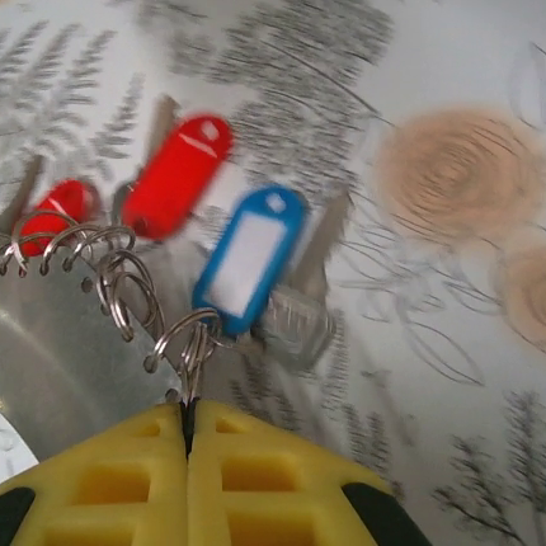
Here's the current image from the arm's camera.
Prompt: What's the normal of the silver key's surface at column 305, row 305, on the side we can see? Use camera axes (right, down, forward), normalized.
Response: x=-0.16, y=-0.24, z=-0.96

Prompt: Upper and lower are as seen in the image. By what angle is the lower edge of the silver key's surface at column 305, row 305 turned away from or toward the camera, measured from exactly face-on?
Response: 10° toward the camera

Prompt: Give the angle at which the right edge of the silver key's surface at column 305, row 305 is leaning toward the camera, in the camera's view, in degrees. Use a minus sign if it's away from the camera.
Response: 6

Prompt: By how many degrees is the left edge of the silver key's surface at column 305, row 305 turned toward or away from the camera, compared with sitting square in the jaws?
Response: 19° away from the camera

